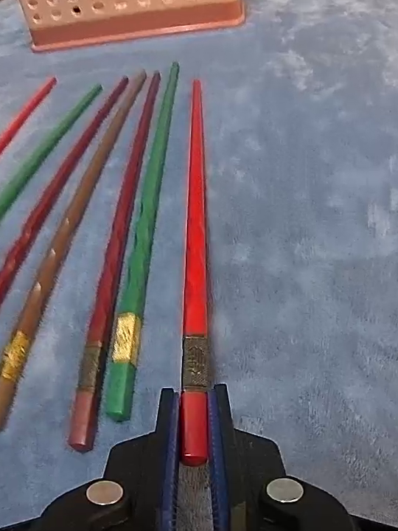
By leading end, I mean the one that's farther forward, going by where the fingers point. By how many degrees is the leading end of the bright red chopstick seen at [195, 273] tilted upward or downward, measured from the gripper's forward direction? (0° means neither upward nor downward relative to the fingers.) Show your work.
Ends: upper [197, 80]; lower [194, 467]
Axis, lower to upper (right, down, forward): [0.00, -0.77, 0.64]
Fingers: [-0.01, -0.20, 0.98]
Result: 39 deg upward.
